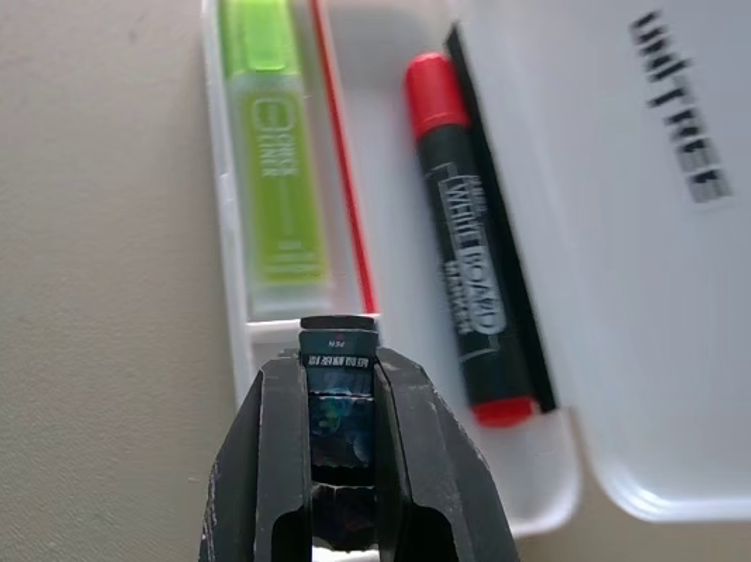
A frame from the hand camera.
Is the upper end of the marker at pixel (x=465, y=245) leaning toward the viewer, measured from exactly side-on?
no
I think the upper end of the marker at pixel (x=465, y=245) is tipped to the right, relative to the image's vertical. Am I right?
no
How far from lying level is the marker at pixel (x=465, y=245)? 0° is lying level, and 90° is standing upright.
0°
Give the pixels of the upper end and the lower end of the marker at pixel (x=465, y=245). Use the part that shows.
(x=425, y=54) and (x=502, y=427)
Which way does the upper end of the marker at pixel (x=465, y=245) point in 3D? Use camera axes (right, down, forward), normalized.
[-0.14, -0.92, 0.38]
